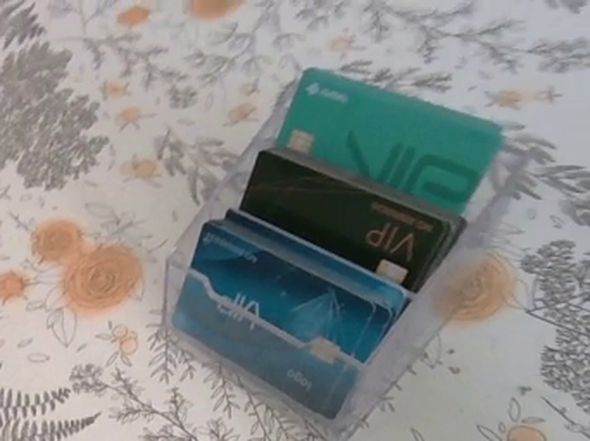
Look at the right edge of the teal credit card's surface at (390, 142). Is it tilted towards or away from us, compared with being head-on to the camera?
towards
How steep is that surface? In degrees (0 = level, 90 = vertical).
42 degrees
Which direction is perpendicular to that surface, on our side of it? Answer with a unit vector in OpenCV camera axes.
x=-0.41, y=-0.03, z=-0.91
